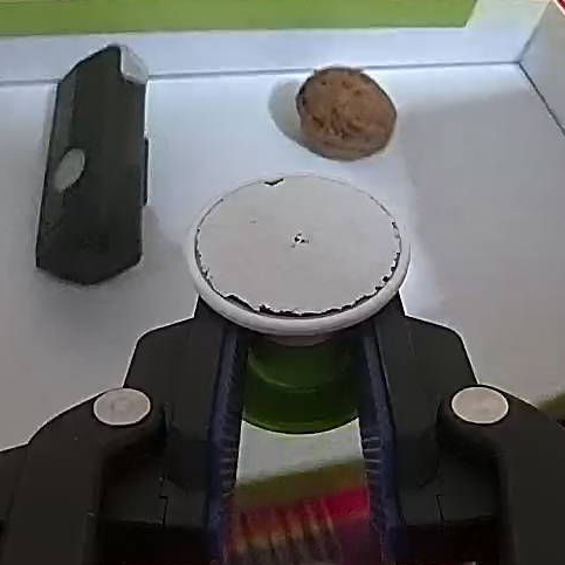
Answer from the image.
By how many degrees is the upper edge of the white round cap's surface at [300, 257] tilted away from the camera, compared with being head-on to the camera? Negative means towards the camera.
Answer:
39
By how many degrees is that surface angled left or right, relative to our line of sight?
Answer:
right by 1 degree
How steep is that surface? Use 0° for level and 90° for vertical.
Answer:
13 degrees
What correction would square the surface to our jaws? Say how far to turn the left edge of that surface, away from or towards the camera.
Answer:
0 degrees
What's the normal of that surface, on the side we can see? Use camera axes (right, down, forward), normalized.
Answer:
(0.00, -0.61, -0.79)
